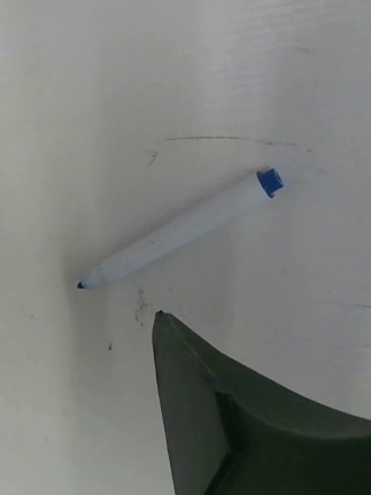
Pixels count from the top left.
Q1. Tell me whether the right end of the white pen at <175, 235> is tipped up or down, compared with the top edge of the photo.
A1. up

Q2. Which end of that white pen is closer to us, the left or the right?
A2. right

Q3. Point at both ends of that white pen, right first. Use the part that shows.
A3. <281, 178> and <78, 288>

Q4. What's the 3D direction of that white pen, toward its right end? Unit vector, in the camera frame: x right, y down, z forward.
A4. [0.82, -0.43, -0.37]

